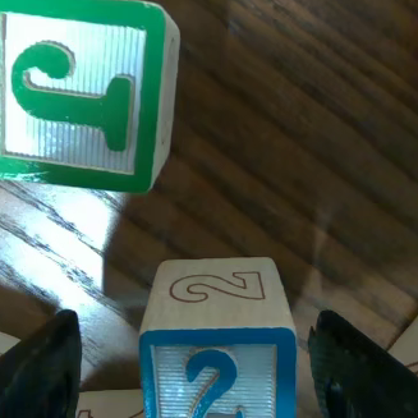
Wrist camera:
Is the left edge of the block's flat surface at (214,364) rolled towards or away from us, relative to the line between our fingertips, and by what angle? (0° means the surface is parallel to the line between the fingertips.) 2° away
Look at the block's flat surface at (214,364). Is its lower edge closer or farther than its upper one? farther
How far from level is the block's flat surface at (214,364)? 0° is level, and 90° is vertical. 1°
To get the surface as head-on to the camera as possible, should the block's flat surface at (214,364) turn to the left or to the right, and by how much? turn it 1° left
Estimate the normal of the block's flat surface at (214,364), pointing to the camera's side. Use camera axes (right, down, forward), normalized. (0.00, 0.32, -0.95)
